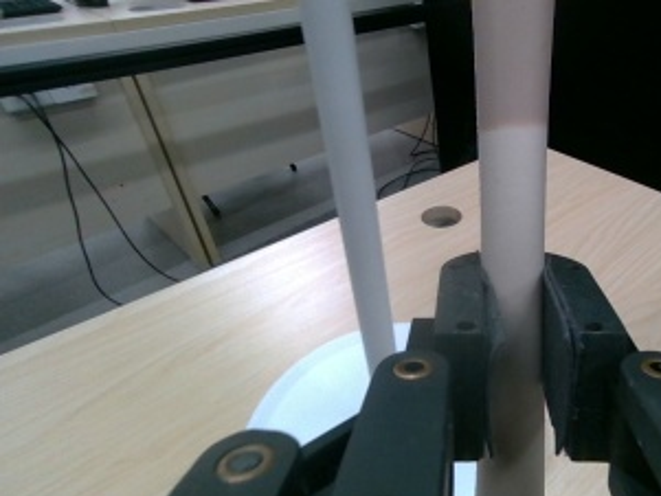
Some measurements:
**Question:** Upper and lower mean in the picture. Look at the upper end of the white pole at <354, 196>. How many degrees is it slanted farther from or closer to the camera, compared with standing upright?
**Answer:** farther from the camera by 2°

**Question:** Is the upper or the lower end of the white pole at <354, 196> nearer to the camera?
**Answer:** the upper end

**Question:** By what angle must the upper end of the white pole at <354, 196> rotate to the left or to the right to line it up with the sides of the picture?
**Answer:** turn it to the right by 9°

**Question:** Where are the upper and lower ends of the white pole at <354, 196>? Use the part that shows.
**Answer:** <323, 0> and <382, 369>

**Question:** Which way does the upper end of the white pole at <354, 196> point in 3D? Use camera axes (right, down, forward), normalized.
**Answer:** [-0.16, -0.82, -0.54]

